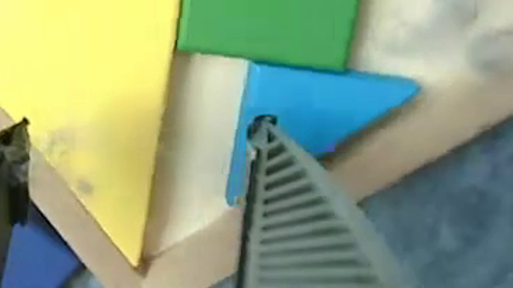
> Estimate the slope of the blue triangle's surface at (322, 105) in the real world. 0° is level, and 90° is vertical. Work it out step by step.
Normal (right, down, forward): x=0.13, y=0.41, z=-0.90
Up: x=0.10, y=0.40, z=-0.91
Result: 2 degrees
